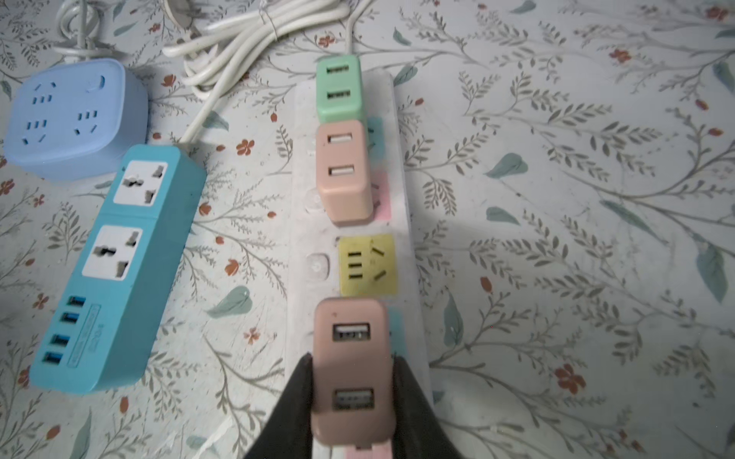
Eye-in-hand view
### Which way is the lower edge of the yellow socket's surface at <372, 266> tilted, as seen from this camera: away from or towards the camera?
Towards.

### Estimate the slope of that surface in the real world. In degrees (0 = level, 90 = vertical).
0 degrees.

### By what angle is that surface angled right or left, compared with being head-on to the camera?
3 degrees left.

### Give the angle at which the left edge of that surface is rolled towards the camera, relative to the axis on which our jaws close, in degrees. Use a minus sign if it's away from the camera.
-7

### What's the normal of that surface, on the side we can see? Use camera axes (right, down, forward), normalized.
x=-0.06, y=-0.31, z=-0.95

